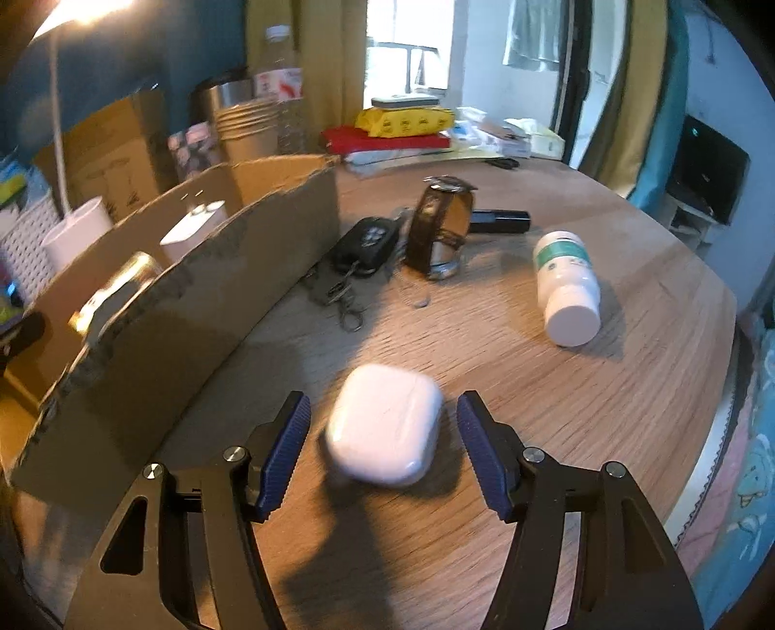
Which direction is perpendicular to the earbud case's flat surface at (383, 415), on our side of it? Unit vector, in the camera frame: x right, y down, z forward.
[0.00, -0.67, -0.74]

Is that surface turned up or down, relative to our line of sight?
up

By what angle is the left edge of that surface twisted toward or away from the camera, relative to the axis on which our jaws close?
1° away from the camera

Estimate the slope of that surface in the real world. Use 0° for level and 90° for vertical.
1°

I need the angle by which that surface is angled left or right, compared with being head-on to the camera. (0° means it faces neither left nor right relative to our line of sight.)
0°

